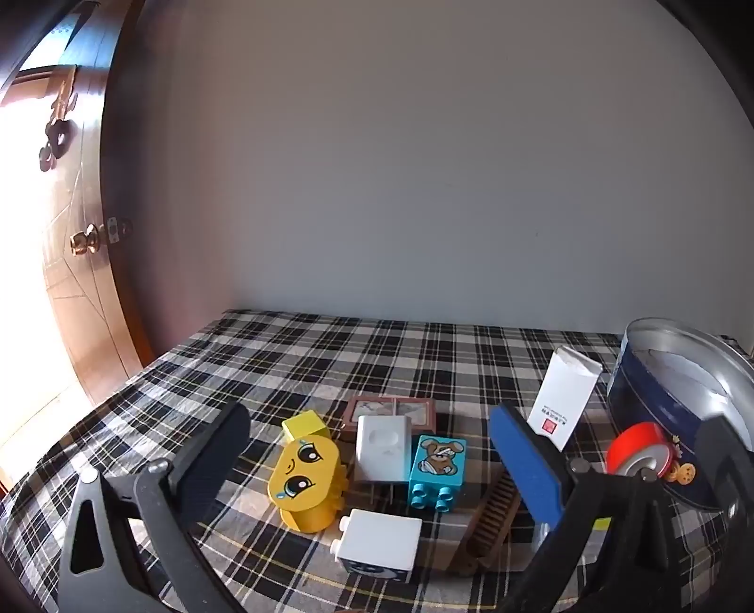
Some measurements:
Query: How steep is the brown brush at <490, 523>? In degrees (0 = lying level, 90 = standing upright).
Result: 2 degrees
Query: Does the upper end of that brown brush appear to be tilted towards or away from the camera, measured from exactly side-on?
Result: Away from the camera
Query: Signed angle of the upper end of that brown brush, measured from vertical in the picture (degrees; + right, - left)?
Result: 25
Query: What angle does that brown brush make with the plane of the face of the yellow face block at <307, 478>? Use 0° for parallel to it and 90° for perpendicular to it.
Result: 2 degrees
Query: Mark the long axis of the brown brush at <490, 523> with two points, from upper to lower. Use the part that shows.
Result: <513, 468> and <462, 575>
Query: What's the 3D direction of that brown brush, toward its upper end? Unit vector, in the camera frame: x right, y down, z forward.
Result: x=0.56, y=-0.36, z=0.75
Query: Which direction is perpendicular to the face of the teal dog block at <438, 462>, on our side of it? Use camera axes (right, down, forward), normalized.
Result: x=-0.05, y=-0.92, z=-0.38
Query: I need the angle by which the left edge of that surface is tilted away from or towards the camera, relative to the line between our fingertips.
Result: 4 degrees away from the camera
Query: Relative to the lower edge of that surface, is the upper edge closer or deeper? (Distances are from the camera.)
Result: Deeper
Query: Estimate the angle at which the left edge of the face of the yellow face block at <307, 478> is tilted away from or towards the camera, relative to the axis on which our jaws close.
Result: 3 degrees away from the camera
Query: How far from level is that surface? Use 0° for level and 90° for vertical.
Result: 0 degrees
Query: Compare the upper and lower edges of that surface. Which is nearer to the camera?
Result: The lower edge
